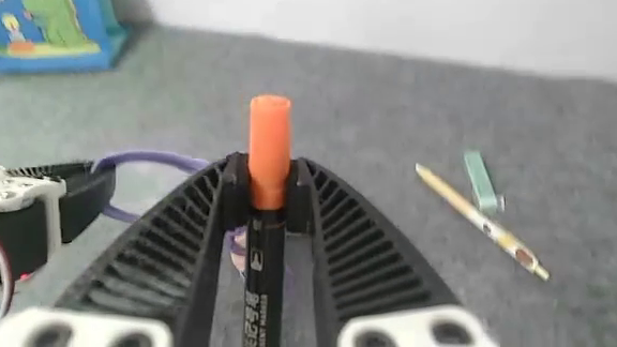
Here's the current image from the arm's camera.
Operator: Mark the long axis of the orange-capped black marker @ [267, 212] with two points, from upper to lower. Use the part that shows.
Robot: [272, 95] and [262, 346]
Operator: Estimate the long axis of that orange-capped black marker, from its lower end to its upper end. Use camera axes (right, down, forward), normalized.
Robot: [0.05, -0.96, -0.27]
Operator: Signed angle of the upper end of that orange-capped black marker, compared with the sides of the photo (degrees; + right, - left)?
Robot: 2
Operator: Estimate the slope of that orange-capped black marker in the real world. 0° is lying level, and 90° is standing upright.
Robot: 50°
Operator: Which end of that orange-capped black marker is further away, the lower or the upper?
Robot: lower
